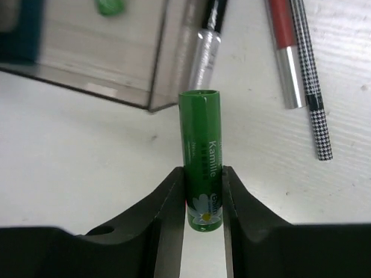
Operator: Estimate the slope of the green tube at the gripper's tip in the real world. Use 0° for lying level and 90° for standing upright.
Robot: 6 deg
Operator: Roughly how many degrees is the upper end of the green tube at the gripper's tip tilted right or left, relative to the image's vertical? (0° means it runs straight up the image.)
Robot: 4 deg left
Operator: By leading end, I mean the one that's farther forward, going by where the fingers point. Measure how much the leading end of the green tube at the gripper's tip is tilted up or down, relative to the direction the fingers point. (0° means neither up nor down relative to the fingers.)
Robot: 56 deg up
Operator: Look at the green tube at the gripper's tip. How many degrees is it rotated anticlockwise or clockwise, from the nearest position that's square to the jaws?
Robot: 2 deg anticlockwise
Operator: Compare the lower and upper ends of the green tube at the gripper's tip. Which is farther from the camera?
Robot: the lower end
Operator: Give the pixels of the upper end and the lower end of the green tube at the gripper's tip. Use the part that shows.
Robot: x=198, y=90 and x=206, y=231
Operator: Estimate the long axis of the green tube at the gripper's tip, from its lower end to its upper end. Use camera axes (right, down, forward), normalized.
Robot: (-0.07, -0.96, -0.28)
